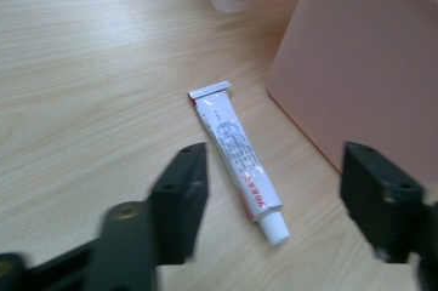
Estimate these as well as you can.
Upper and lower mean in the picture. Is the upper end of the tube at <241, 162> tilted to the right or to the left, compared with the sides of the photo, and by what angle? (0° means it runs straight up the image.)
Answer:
left by 27 deg
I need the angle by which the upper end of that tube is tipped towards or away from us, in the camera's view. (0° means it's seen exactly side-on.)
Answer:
away by 28 deg
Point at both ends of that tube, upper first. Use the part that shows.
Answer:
<202, 85> and <282, 241>
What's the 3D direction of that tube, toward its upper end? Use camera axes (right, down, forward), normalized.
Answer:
x=-0.37, y=-0.78, z=0.50
